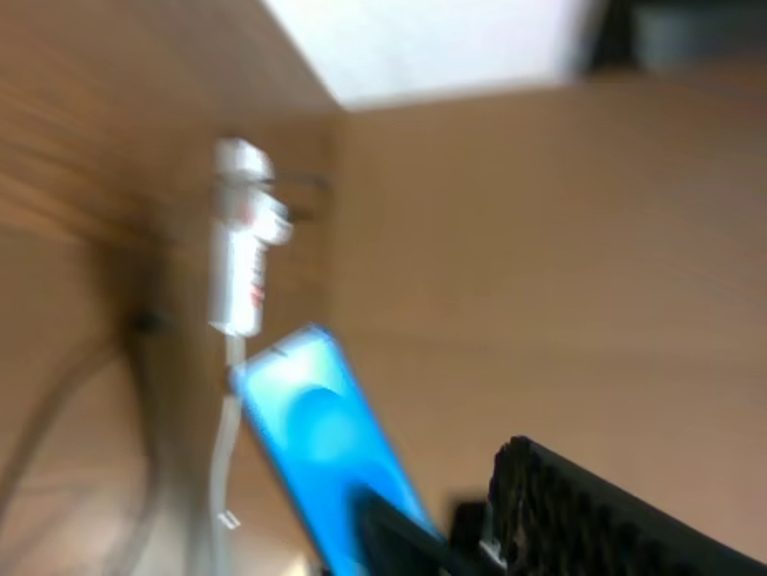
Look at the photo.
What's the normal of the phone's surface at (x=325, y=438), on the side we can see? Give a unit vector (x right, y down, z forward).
[0.59, -0.31, -0.74]
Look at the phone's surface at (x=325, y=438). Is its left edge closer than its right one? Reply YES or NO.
YES
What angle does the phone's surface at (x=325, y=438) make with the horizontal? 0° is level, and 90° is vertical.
45 degrees
